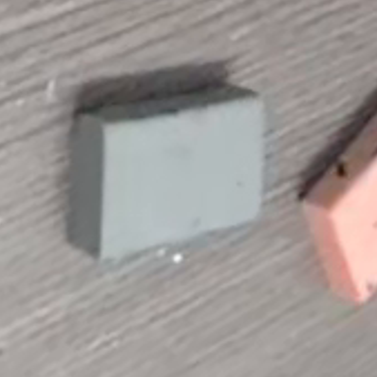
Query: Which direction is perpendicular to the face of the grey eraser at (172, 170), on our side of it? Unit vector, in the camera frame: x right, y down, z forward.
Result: [0.70, 0.23, -0.67]
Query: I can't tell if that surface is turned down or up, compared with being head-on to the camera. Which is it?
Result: down
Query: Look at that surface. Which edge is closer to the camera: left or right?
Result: left
